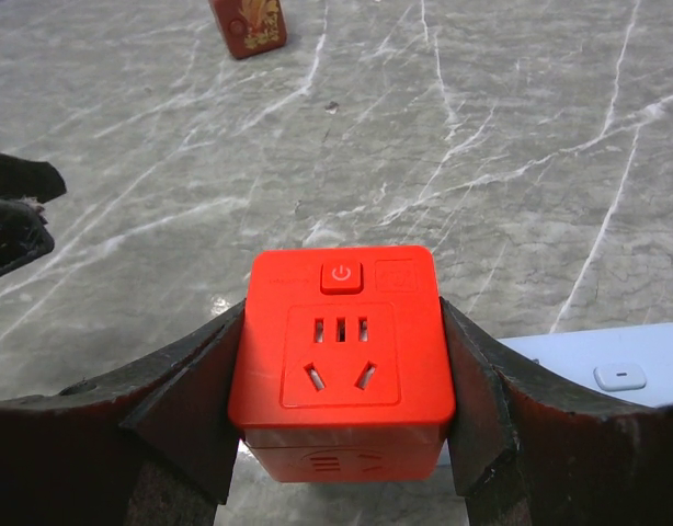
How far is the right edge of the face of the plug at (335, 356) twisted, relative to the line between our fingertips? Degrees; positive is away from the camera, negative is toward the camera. -2
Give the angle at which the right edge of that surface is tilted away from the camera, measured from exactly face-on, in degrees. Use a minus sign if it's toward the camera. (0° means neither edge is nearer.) -5
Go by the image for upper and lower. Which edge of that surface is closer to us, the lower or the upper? the lower edge
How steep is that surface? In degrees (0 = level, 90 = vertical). 5°
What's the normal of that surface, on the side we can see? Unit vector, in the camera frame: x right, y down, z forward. (-0.08, -0.64, -0.76)
